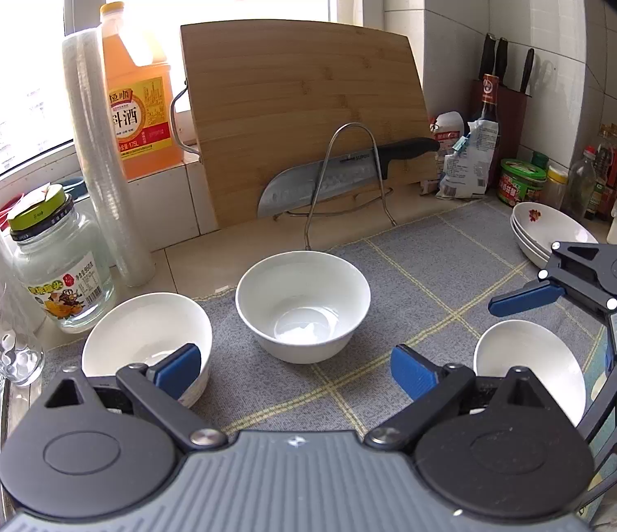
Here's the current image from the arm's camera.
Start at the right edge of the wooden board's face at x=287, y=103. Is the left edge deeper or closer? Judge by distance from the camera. closer
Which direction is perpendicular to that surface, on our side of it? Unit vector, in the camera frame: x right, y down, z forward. (0.45, 0.18, -0.87)
